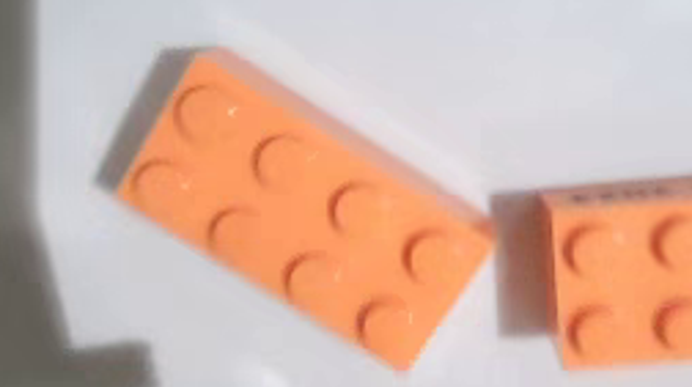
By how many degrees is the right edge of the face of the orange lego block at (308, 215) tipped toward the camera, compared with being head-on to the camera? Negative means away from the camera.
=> 3
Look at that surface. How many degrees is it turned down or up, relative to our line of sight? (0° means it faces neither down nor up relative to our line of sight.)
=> 3 degrees down.
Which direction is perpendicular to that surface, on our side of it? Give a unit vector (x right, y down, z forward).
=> (-0.02, 0.03, -1.00)
